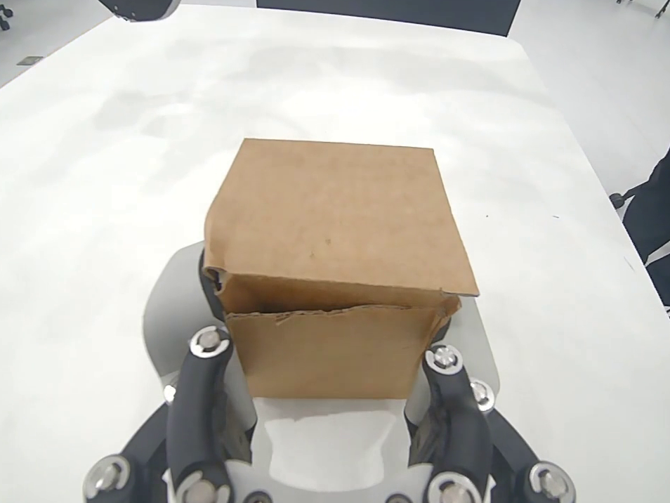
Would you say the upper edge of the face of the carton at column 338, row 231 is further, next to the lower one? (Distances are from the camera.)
yes
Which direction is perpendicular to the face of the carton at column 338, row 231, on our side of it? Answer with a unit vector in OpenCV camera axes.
[0.05, -0.71, -0.70]
